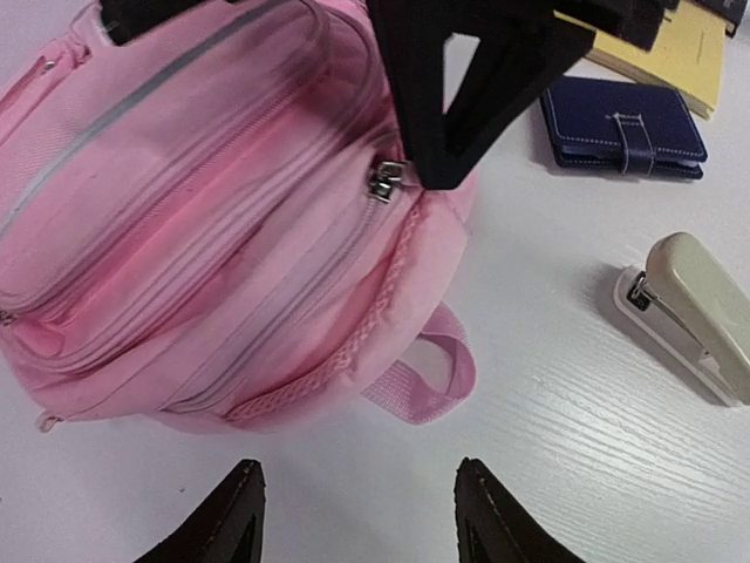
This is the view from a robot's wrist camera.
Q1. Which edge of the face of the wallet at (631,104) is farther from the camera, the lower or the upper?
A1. upper

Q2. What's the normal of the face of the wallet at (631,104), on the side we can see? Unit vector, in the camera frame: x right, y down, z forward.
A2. x=-0.20, y=-0.40, z=-0.89

